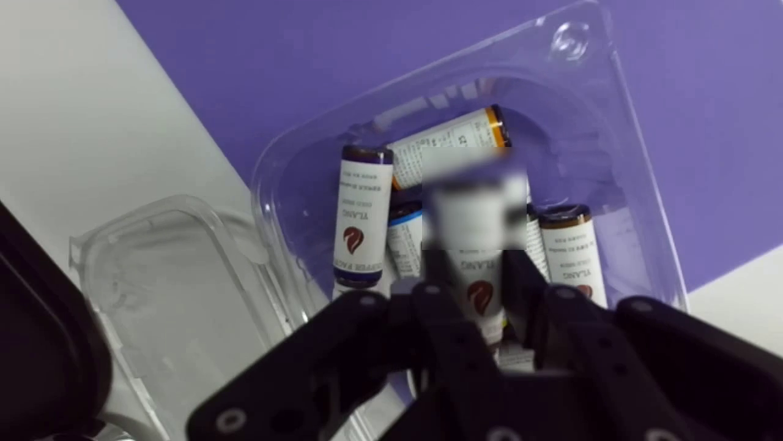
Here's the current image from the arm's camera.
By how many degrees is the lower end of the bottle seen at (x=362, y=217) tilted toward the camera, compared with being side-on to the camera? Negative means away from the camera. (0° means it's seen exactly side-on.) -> -6
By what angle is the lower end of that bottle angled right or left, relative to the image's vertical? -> 5 degrees left
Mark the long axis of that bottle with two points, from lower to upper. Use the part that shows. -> (x=357, y=288) and (x=368, y=146)
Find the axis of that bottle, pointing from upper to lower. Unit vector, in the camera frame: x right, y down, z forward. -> x=-0.09, y=0.99, z=0.10
